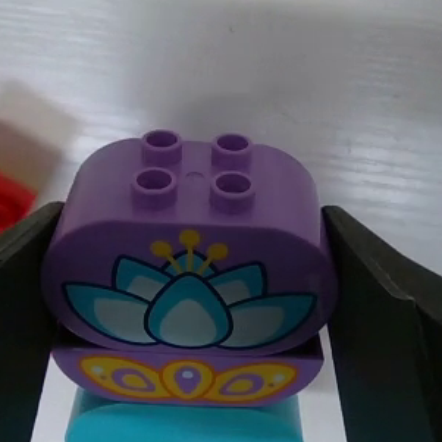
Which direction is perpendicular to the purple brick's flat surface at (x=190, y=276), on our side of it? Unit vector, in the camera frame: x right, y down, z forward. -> [0.00, 0.60, -0.80]
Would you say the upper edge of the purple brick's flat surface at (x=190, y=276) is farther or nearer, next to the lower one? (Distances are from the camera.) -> nearer
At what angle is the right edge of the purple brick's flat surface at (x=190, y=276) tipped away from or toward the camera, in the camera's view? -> 3° toward the camera
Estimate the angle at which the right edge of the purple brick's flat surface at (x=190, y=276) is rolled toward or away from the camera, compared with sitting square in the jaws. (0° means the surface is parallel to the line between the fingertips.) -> 0°
